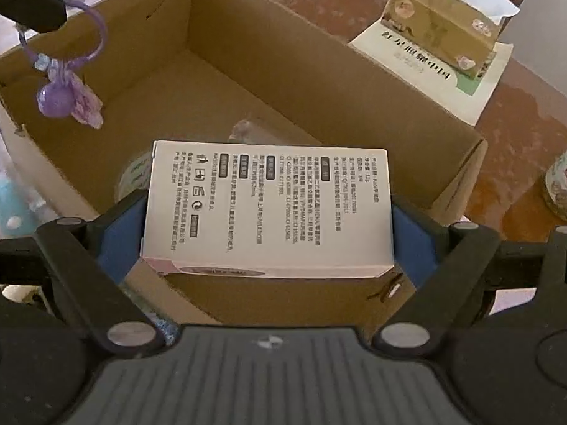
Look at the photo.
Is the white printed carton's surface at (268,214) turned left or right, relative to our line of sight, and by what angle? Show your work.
Normal (right, down, forward): (0.07, -0.31, -0.95)
Result: 2 degrees right.
